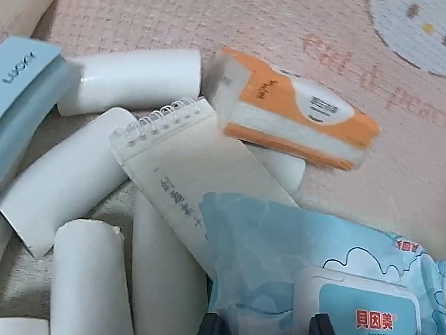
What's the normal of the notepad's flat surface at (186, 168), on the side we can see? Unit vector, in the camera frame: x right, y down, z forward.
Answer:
[0.35, -0.49, -0.80]
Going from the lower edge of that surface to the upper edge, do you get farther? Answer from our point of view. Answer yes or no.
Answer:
yes
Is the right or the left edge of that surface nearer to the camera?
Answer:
left
